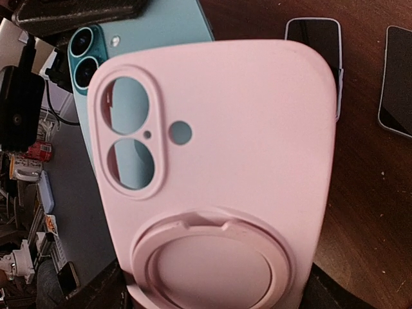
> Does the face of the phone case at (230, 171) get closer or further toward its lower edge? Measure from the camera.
further
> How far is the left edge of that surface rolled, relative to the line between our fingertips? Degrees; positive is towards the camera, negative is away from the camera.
-7
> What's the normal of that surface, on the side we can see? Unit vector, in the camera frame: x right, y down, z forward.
[-0.14, 0.21, -0.97]
